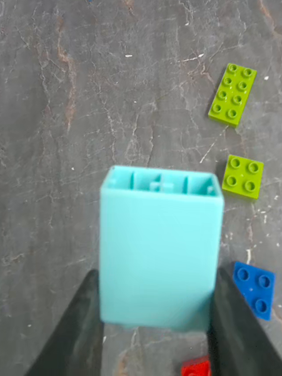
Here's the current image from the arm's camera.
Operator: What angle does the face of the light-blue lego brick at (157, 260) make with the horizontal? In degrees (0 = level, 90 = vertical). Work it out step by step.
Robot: Normal (right, down, forward): x=-0.11, y=0.42, z=-0.90
Up: x=-0.23, y=-0.21, z=-0.95
Result: 38 degrees
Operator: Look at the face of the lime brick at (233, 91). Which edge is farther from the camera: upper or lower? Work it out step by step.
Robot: Normal (right, down, forward): x=-0.24, y=-0.20, z=-0.95
Result: Upper
